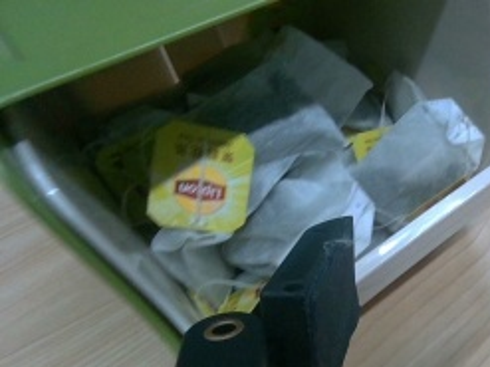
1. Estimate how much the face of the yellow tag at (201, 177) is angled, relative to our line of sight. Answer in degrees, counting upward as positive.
-1
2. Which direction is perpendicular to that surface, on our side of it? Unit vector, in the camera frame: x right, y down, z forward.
[0.04, 0.02, -1.00]
